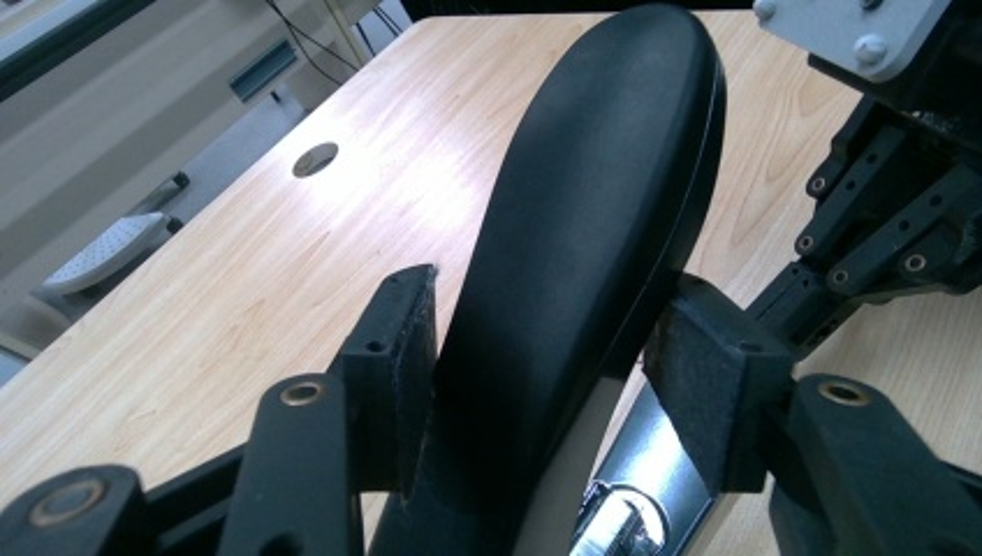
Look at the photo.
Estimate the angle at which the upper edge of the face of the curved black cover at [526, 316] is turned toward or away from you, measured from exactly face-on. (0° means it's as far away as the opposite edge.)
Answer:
5° away
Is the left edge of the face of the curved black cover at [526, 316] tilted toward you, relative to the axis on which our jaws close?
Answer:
no
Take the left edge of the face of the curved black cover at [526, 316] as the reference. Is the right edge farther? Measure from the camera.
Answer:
no
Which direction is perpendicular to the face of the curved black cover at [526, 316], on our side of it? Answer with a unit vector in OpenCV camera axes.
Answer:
(-0.60, -0.14, -0.79)
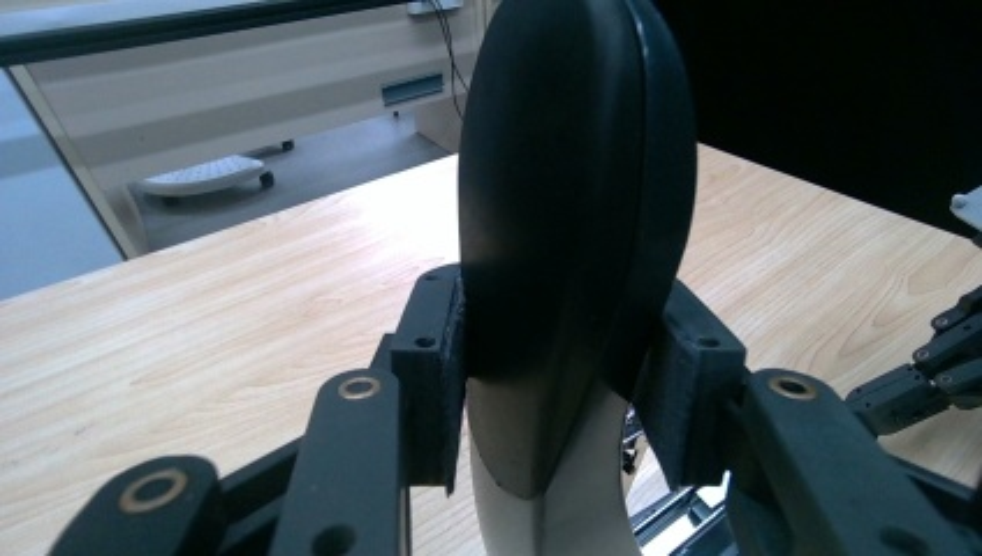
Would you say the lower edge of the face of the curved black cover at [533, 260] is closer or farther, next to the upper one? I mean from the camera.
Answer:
farther
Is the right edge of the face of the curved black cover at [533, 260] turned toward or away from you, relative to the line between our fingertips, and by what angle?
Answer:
55° toward
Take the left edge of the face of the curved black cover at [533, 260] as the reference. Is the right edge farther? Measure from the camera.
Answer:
no
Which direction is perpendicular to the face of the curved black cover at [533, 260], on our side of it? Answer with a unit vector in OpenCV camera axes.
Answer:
(-0.82, 0.11, -0.56)
